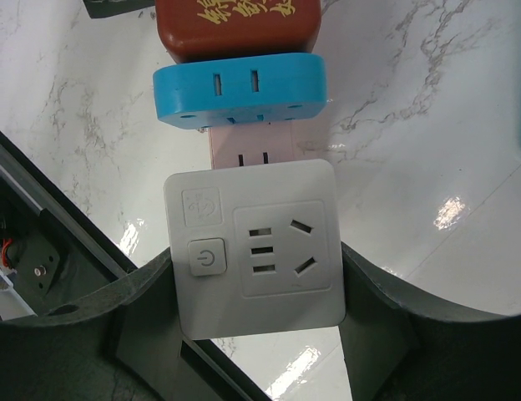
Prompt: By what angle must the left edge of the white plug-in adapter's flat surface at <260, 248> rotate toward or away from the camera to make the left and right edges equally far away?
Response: turn it 2° toward the camera

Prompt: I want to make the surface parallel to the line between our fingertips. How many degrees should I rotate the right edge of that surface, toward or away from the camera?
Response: turn it 1° away from the camera

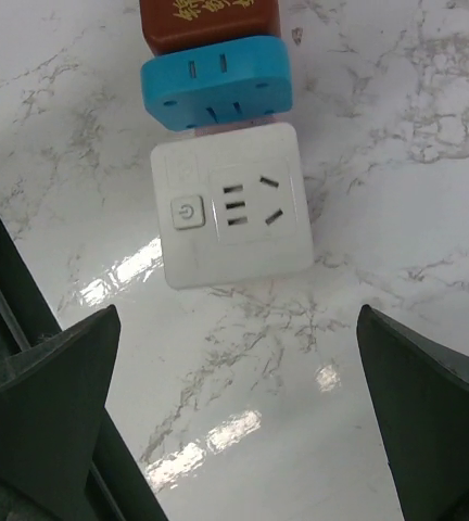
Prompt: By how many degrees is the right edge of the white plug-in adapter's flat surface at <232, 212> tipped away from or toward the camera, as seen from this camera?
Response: 8° toward the camera

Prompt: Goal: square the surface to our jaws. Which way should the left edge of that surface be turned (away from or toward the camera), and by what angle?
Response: turn it 6° toward the camera

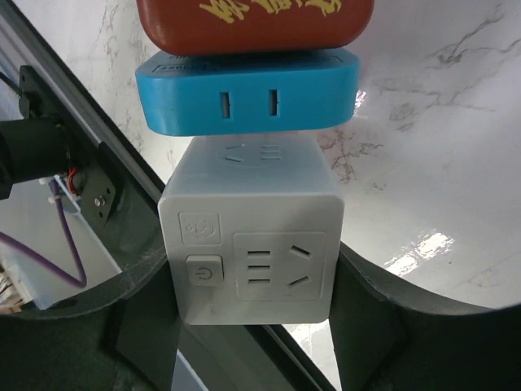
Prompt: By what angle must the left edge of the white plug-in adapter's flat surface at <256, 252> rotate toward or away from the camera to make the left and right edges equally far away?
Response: turn it 3° toward the camera

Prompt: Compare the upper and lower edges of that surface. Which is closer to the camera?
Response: the upper edge

